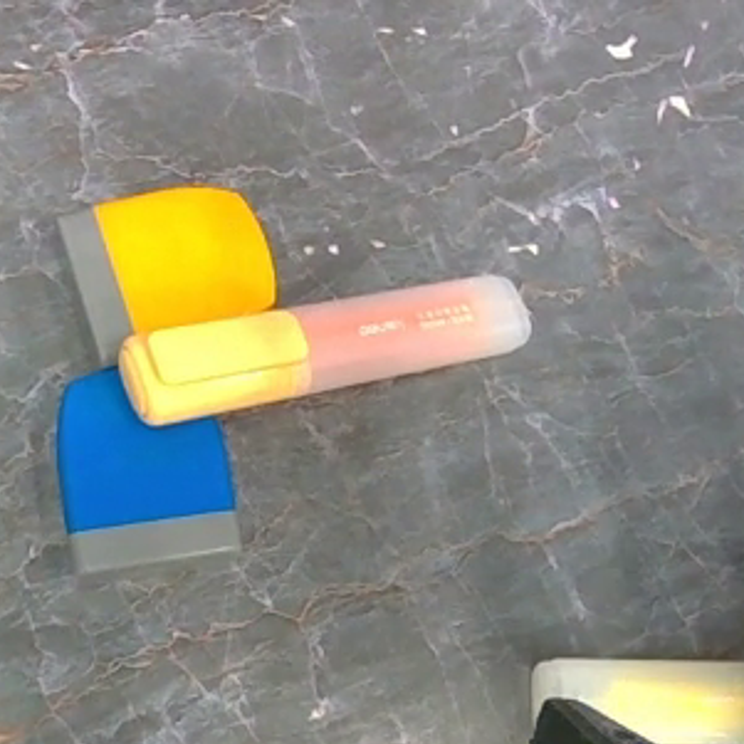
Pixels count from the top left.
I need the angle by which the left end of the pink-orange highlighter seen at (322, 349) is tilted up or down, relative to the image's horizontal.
12 degrees down.
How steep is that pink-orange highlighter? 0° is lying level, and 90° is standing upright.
14 degrees.
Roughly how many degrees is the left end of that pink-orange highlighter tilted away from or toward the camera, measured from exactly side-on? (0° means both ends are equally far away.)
33 degrees toward.
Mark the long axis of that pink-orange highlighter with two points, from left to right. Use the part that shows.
(124, 391) and (528, 306)
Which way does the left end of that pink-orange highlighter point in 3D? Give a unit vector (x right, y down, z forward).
x=-0.81, y=0.17, z=-0.56
